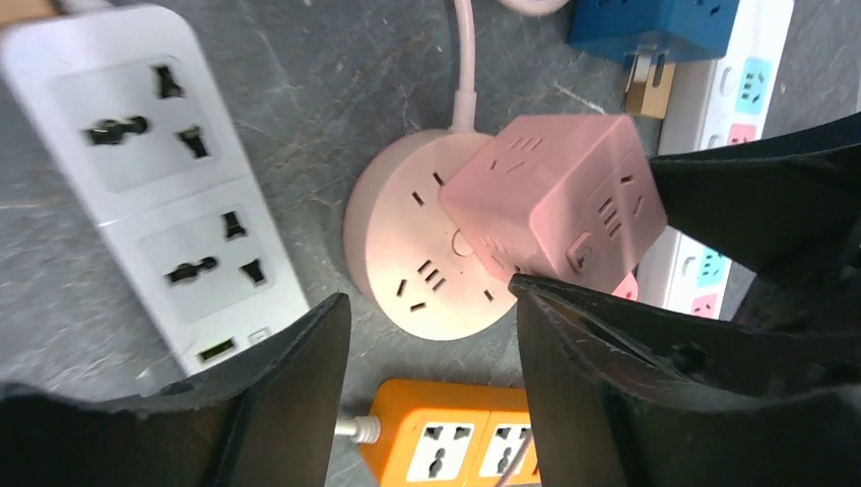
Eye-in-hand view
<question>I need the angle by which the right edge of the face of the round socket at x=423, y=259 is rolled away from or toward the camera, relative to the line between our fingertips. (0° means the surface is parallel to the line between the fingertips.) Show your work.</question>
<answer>Normal (right, down, forward): [0.47, 0.23, -0.85]
Line between the fingertips: [1.00, -0.01, -0.01]
Result: away from the camera by 29°</answer>
